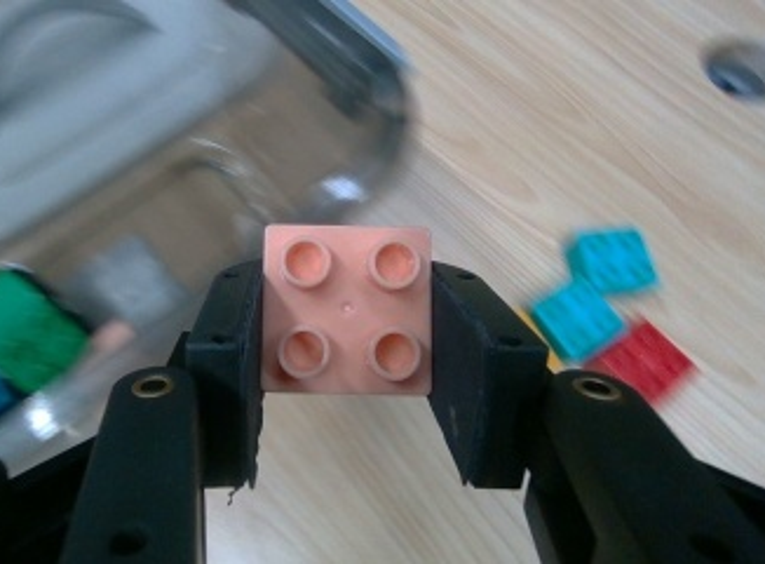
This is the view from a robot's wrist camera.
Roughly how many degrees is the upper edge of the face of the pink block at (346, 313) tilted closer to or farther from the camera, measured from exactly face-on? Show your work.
Normal (right, down, forward): x=0.14, y=-0.10, z=-0.99
Result: 2° farther from the camera.

